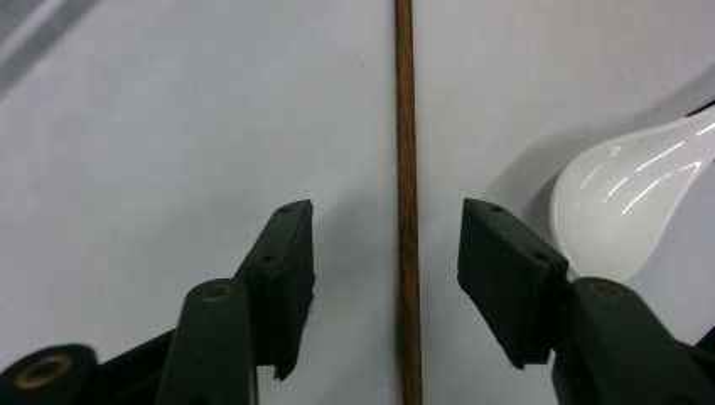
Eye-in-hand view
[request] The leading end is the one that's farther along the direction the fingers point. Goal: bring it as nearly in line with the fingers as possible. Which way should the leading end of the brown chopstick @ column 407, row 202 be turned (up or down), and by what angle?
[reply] turn it 75° down
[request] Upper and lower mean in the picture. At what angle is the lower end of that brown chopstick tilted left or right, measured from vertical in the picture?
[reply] 1° right
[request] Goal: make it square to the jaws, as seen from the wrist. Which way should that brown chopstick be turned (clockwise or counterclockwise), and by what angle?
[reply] turn it 1° clockwise
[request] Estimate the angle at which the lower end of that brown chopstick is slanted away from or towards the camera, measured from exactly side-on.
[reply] 3° away
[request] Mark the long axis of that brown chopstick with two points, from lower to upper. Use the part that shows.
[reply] column 410, row 404 and column 403, row 0
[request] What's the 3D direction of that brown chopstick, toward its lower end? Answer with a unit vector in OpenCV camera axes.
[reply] x=0.02, y=1.00, z=0.04
